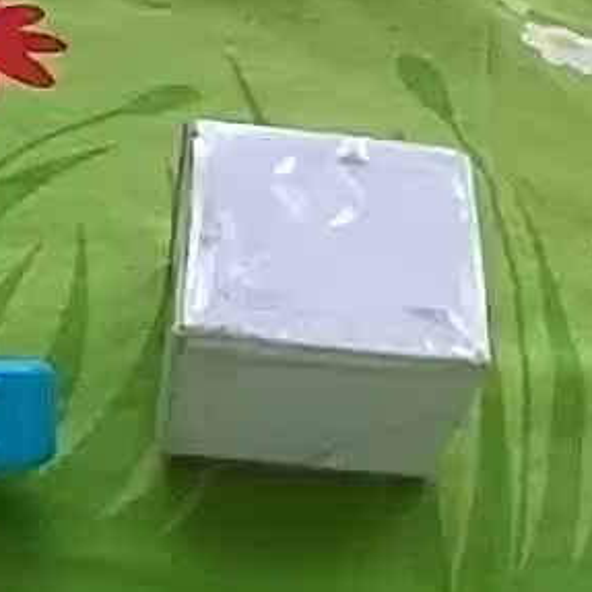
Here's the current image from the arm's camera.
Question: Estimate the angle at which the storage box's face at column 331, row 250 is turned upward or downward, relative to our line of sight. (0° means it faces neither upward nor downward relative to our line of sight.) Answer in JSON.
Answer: {"direction": "up", "degrees": 37}

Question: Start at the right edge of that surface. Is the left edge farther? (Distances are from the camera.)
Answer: no

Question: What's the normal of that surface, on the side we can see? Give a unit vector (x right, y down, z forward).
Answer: (0.17, -0.56, -0.81)

